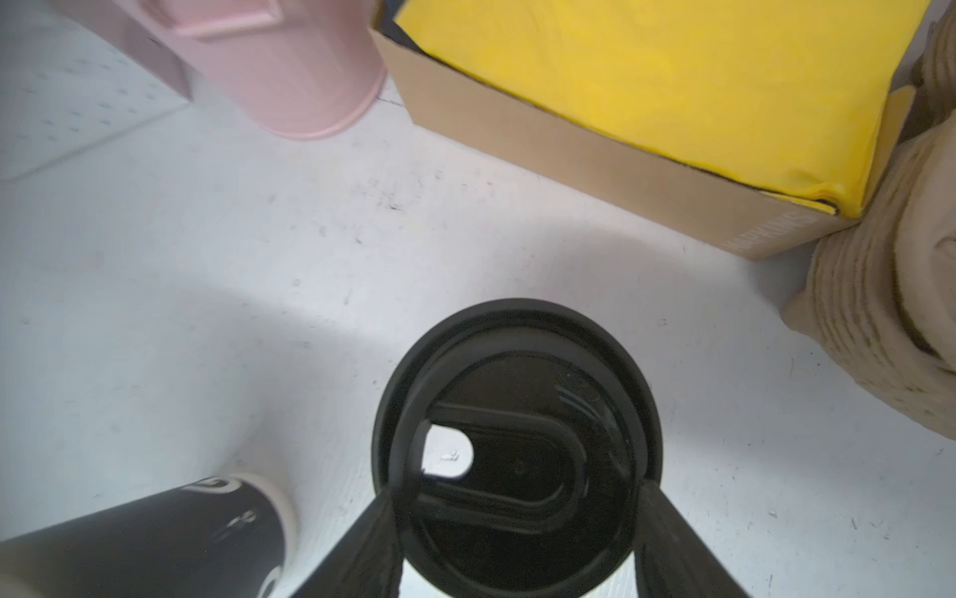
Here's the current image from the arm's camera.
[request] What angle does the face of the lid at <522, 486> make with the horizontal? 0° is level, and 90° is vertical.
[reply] 0 degrees
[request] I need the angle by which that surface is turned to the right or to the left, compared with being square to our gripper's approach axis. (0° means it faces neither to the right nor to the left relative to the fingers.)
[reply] 2 degrees left
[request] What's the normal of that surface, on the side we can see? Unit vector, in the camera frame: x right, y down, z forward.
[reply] x=-0.10, y=-0.12, z=-0.99
